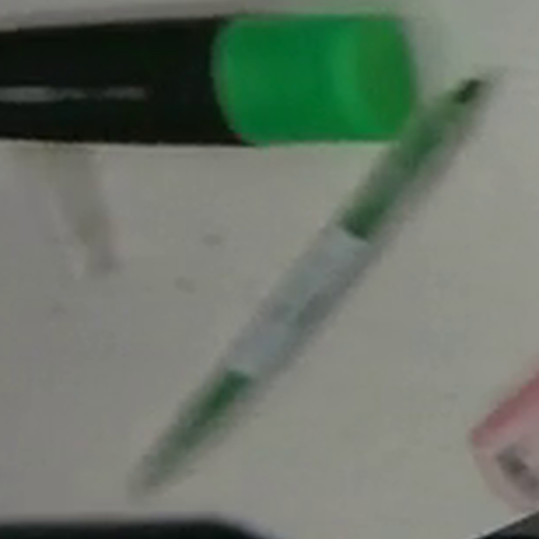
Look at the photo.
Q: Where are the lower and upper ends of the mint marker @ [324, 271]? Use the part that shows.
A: [141, 492] and [483, 78]
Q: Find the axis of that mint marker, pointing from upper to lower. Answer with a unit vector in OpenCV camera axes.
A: [-0.41, 0.60, 0.69]
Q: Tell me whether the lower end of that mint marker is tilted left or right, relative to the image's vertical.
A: Left
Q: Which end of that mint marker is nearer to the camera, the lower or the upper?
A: The upper end
